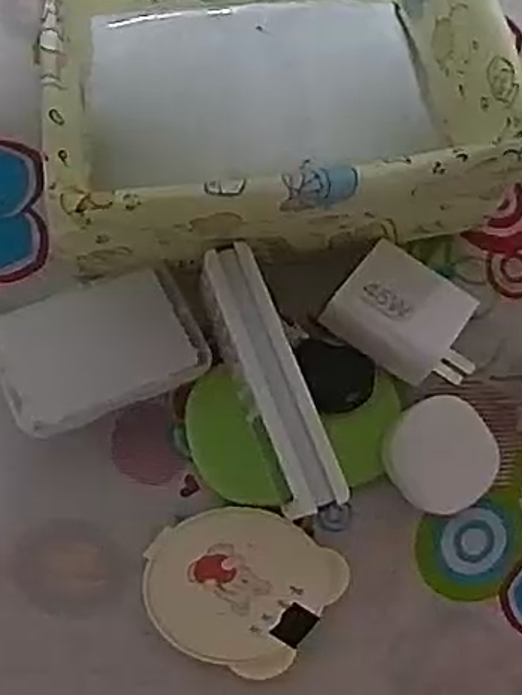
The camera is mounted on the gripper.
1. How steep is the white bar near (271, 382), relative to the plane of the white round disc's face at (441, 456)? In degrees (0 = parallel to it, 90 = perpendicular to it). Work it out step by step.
Ends: lower (328, 513); upper (215, 248)
Axis, upper to lower (right, down, forward): (0.37, 0.91, -0.19)
Other normal: (0.28, -0.11, -0.95)
Result: 11 deg.
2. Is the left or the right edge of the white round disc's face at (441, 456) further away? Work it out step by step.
Normal (right, down, forward): (0.28, -0.11, -0.95)
Result: Right.
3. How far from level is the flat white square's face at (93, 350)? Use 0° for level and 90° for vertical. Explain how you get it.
Normal (right, down, forward): (0.07, -0.22, -0.97)
Up: (0.09, -0.22, -0.97)
Result: 1 deg.
